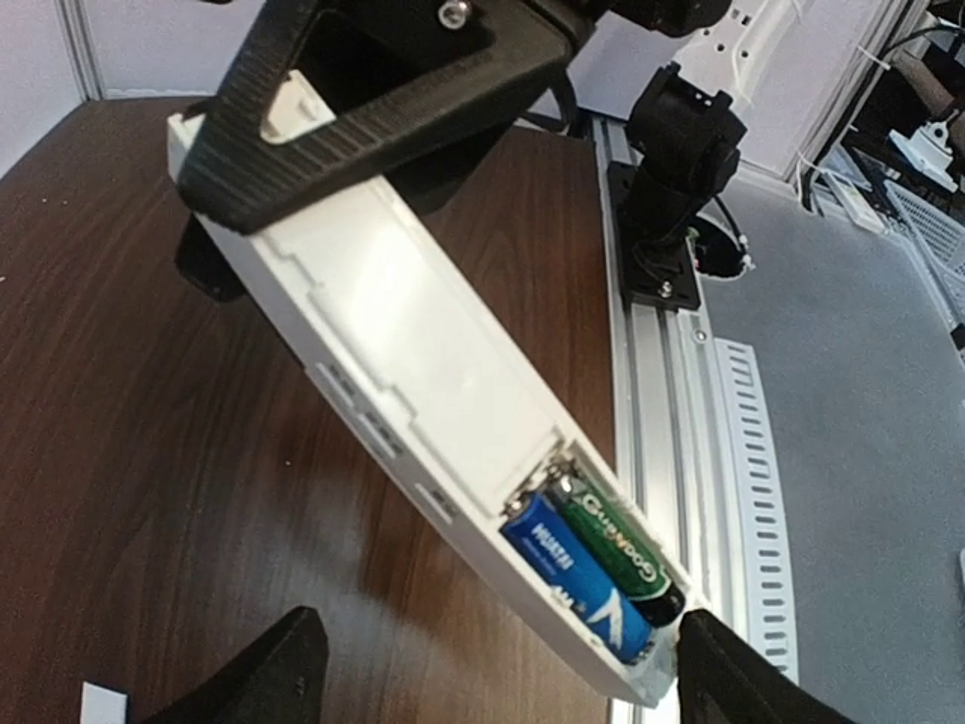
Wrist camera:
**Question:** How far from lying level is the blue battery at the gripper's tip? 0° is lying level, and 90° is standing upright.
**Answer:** 26 degrees

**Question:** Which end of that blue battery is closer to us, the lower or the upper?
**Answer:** Upper

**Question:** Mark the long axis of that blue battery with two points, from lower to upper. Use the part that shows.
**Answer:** (x=644, y=653) and (x=514, y=503)

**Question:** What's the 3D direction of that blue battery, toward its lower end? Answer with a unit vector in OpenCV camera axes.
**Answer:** (0.61, 0.79, 0.10)

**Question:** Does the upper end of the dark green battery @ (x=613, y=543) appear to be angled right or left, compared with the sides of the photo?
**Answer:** Left

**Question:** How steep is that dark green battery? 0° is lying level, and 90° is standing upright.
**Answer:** 22 degrees

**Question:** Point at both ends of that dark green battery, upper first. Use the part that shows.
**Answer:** (x=553, y=467) and (x=674, y=619)

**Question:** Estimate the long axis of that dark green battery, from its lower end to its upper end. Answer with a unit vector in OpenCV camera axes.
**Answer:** (-0.61, -0.79, -0.01)

